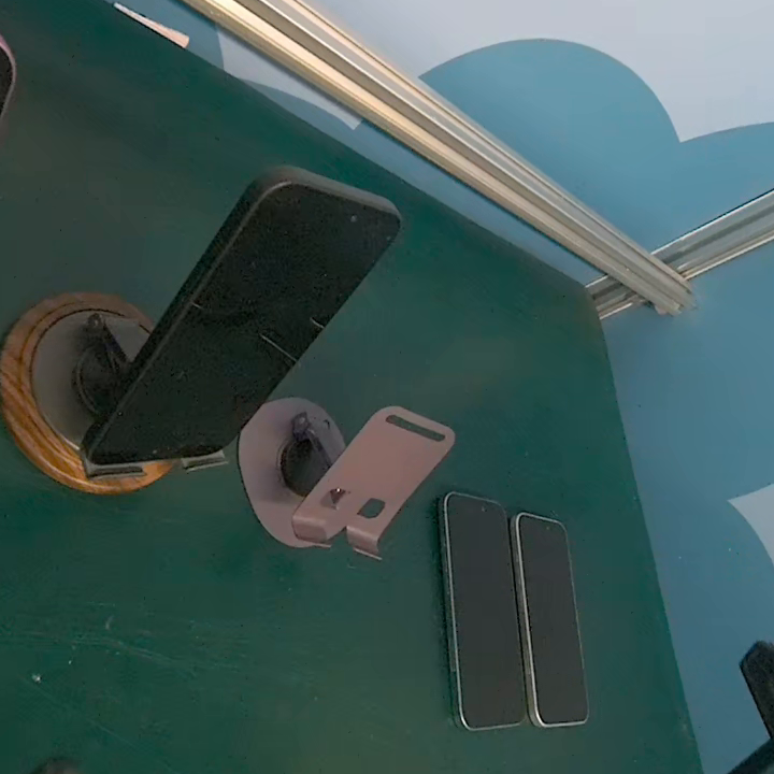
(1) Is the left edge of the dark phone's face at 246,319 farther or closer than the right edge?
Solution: Closer.
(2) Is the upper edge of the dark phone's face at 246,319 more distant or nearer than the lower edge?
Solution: Nearer.
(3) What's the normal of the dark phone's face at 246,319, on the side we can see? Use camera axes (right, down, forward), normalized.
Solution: x=0.46, y=0.78, z=-0.42
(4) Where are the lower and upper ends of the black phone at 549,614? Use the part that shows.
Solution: 562,726 and 536,511
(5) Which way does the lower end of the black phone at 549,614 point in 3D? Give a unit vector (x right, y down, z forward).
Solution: x=0.04, y=0.91, z=-0.42
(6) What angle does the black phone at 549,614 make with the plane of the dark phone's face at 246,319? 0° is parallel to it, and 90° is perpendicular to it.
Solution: 64 degrees.
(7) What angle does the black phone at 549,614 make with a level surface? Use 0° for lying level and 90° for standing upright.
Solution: 0 degrees.
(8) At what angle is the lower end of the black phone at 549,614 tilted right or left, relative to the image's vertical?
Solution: Right by 7 degrees.
